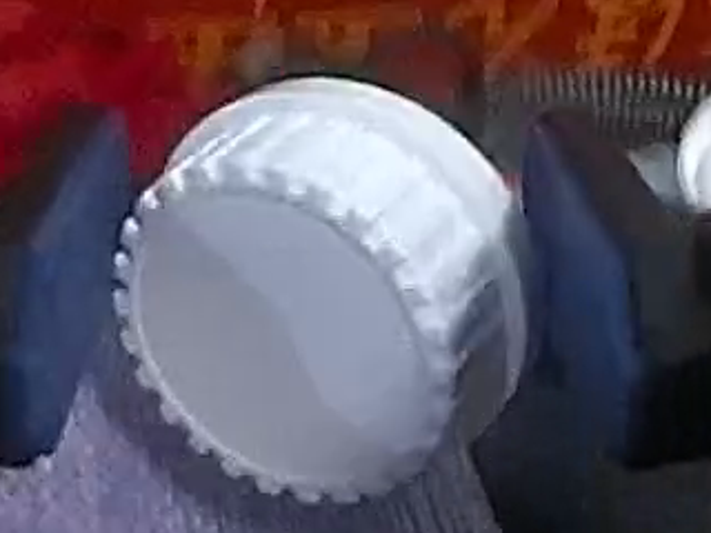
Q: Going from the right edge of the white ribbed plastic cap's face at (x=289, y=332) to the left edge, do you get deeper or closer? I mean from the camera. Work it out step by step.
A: Normal (right, down, forward): x=-0.33, y=0.40, z=-0.86
Result: Deeper
